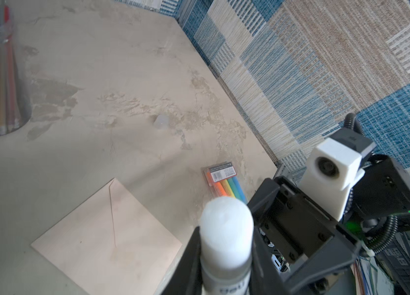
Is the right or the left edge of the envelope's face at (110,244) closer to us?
The left edge.
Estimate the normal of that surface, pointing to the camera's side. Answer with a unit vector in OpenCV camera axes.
[0.54, -0.45, -0.71]
